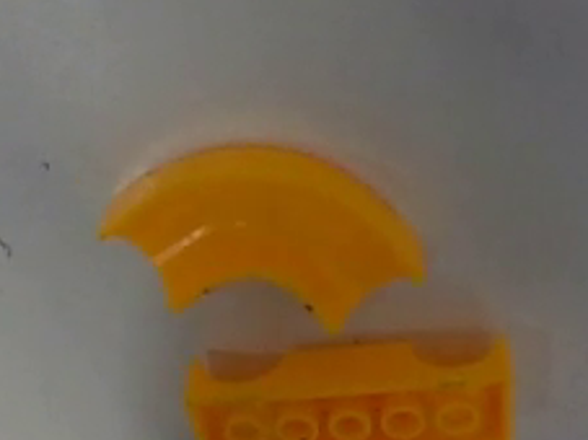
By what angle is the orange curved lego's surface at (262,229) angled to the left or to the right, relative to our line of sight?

4 deg to the left.

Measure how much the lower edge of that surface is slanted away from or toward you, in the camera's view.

24 deg away from me.

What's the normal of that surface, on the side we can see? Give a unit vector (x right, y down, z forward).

(-0.04, 0.40, -0.92)

